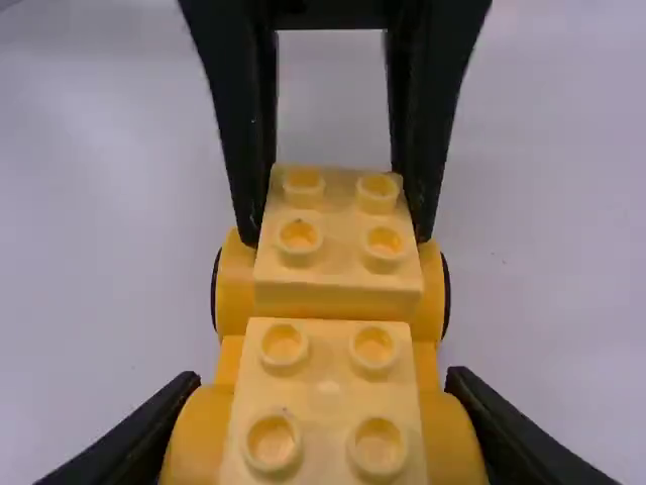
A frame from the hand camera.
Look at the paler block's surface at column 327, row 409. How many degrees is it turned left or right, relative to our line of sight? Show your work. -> Normal (right, down, forward): x=-0.02, y=-0.67, z=-0.75
Result: Left by 1°
